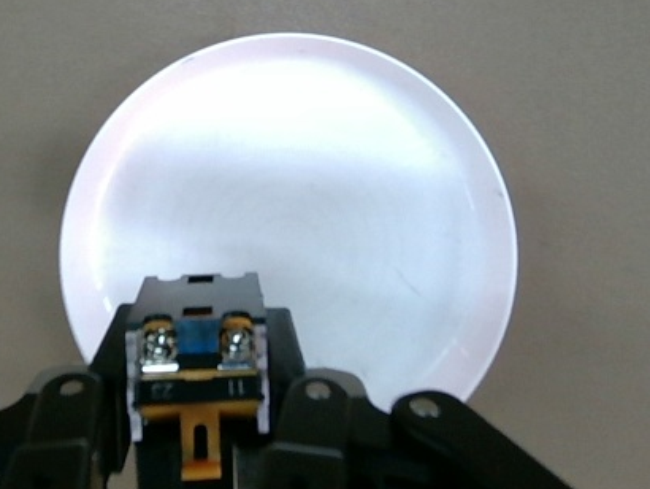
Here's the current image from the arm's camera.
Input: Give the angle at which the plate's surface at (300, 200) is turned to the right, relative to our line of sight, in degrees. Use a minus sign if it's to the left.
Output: 1
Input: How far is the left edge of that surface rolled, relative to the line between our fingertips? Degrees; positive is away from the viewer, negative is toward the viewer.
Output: 4
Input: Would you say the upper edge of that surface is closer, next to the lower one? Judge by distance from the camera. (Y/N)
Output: Y
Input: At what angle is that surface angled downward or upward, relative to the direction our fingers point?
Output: 3° up
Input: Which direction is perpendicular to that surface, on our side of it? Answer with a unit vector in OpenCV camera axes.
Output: (0.06, 0.25, -0.97)
